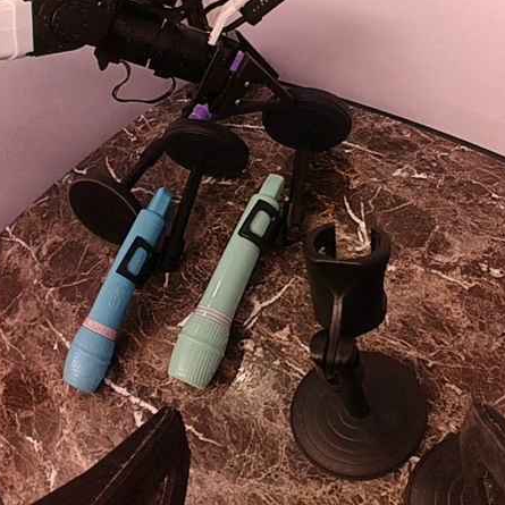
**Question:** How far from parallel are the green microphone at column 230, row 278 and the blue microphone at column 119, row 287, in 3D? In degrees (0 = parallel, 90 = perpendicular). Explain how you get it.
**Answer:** Ends: lower column 185, row 382; upper column 279, row 175
Axis, upper to lower (right, down, forward): [-0.38, 0.84, -0.39]
Other ends: upper column 167, row 190; lower column 77, row 388
Other axis, lower to upper: [0.34, -0.87, 0.36]
Result: 4 degrees

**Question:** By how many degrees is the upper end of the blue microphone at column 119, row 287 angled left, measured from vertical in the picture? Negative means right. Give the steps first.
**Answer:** Ends: upper column 167, row 190; lower column 77, row 388
Result: -24

